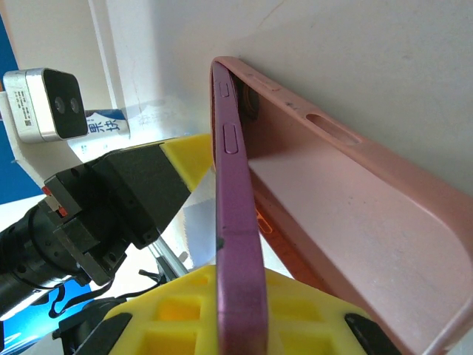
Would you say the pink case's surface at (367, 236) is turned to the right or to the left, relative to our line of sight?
to the left

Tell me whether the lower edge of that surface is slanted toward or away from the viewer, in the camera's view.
away from the viewer

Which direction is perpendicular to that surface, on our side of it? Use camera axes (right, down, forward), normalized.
x=-0.87, y=0.25, z=-0.44

